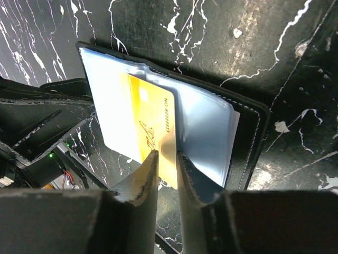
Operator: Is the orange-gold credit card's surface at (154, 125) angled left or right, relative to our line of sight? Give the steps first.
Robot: Normal (right, down, forward): [-0.67, 0.44, -0.59]
Result: left
